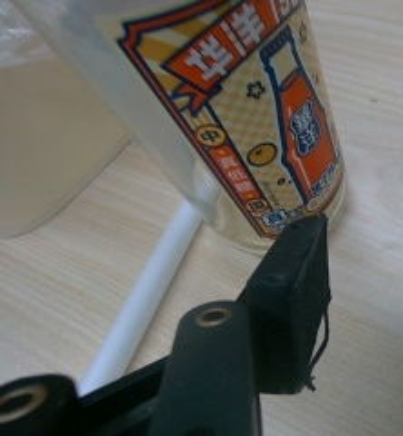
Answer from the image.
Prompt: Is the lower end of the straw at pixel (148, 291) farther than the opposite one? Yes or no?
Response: no

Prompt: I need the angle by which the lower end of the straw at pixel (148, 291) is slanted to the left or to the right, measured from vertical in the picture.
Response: 27 deg to the left

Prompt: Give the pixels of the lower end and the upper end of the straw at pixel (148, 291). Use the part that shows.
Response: (94, 396) and (194, 203)

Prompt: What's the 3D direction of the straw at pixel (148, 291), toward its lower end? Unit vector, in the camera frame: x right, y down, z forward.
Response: x=-0.39, y=0.85, z=-0.36

